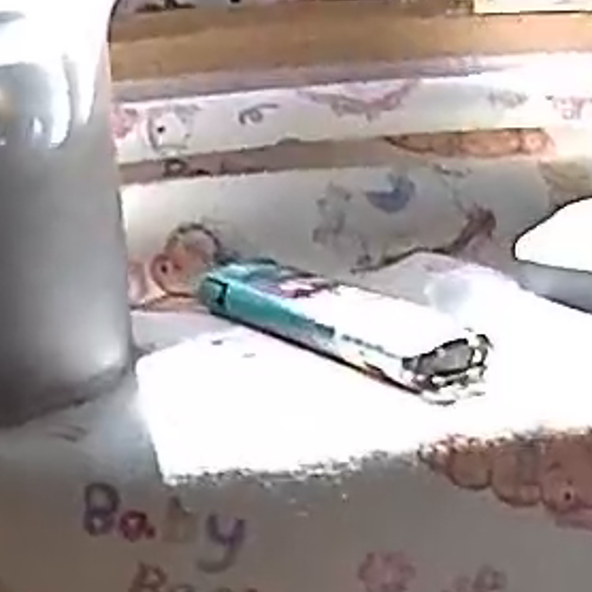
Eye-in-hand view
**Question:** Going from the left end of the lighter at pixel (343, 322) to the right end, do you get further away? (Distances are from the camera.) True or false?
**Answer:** False.

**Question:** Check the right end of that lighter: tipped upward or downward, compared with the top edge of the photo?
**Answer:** Downward.

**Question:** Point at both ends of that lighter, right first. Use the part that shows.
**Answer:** (482, 374) and (201, 273)

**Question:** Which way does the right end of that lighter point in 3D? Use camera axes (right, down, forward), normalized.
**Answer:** x=0.65, y=0.21, z=-0.73

